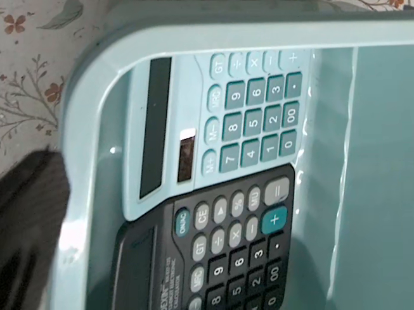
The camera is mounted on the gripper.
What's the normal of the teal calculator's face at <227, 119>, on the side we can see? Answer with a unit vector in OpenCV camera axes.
[0.47, 0.45, -0.76]
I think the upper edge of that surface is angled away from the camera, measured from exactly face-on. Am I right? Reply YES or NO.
NO
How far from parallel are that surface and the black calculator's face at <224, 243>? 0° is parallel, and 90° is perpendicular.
2°
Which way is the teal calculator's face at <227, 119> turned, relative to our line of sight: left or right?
right
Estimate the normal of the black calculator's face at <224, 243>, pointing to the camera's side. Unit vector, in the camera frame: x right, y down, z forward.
[0.45, 0.48, -0.76]
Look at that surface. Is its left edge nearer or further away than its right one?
nearer
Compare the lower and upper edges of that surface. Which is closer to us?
upper
